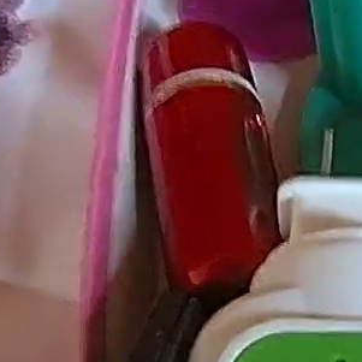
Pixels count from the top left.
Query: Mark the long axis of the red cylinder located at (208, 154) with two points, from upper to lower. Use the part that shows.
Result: (186, 22) and (233, 286)
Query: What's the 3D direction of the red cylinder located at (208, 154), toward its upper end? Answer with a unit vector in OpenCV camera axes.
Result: x=-0.12, y=-0.81, z=0.57
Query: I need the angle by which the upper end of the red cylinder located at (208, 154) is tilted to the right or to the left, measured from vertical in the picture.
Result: left by 10°
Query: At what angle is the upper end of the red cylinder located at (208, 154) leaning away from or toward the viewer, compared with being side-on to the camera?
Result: away by 38°
